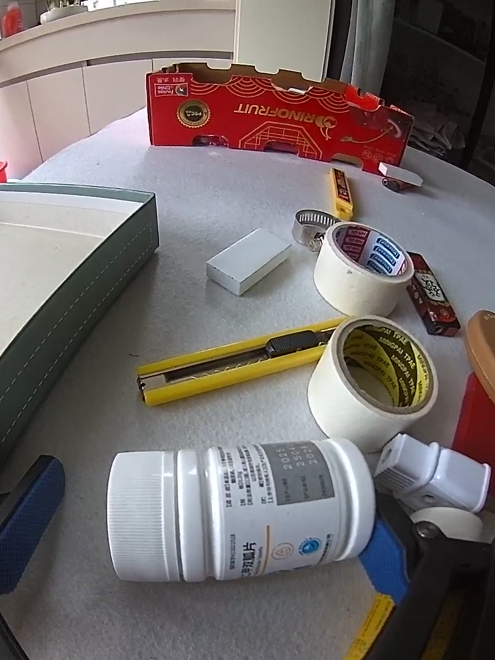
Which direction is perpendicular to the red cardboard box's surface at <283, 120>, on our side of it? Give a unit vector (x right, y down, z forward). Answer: (0.01, 0.78, -0.63)
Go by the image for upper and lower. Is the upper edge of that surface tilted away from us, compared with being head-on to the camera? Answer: nope
